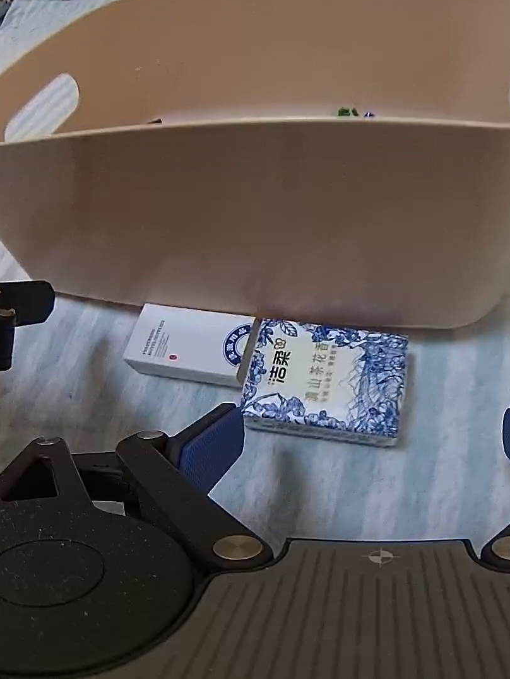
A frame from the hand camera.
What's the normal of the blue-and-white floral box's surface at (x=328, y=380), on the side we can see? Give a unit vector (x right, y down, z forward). [-0.18, -0.52, -0.83]
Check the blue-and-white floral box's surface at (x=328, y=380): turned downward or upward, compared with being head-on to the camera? up
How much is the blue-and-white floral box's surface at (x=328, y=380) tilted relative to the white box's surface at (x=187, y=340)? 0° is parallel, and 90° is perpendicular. 6 degrees
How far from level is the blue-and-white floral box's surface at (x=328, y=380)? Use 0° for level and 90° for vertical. 3 degrees
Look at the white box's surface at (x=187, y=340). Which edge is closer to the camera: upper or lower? lower
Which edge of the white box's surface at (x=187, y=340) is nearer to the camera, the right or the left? right
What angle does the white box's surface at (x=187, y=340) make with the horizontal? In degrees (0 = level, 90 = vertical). 3 degrees
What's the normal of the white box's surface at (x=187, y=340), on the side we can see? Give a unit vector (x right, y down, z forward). [-0.26, -0.47, -0.85]
